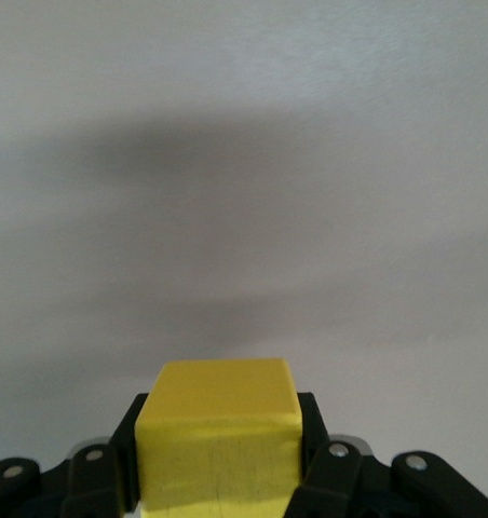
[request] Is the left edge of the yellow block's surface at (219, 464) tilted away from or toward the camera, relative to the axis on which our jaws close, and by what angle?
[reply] Toward by 1 deg
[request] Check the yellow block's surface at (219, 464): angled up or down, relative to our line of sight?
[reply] Down
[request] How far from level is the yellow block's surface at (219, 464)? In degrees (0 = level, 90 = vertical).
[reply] 16 deg
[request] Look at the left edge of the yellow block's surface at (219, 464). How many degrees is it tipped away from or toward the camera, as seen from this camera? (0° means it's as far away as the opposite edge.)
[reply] Away by 3 deg
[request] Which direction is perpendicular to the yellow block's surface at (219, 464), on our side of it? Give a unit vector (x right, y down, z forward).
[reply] x=0.01, y=0.09, z=-1.00
